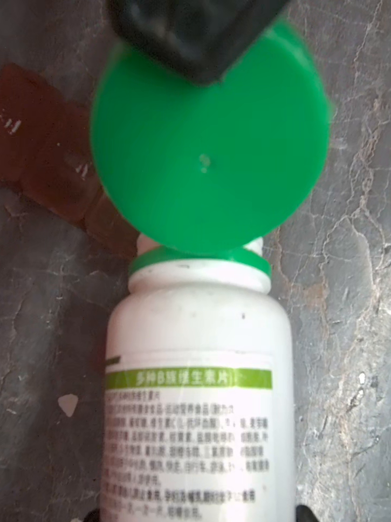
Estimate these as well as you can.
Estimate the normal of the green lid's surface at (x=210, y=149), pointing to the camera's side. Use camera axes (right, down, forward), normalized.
(-0.04, 0.65, -0.76)
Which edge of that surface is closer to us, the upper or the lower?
upper
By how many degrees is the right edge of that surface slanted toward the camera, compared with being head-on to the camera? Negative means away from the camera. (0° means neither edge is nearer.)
1
